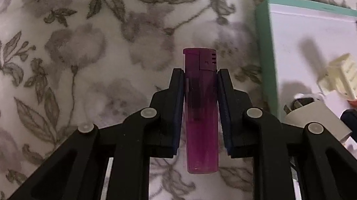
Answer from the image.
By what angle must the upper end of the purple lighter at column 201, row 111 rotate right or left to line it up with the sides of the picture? turn it right by 2 degrees
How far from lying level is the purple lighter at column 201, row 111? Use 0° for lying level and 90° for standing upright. 7 degrees
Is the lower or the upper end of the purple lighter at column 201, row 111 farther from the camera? lower
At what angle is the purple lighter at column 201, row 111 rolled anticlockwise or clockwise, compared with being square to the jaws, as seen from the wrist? anticlockwise by 2 degrees
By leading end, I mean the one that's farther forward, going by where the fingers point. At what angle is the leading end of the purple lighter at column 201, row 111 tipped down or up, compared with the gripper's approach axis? up by 61 degrees
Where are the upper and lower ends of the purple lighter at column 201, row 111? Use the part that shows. column 199, row 47 and column 203, row 173
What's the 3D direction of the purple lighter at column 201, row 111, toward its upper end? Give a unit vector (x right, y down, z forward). x=-0.03, y=-0.99, z=-0.14
